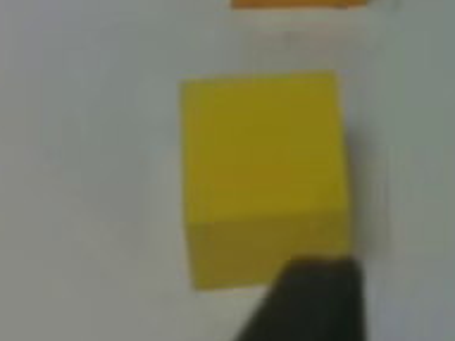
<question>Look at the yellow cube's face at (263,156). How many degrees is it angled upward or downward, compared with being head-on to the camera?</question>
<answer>27° up.</answer>
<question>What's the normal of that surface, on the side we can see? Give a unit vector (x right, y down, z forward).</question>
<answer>(-0.02, -0.44, -0.90)</answer>
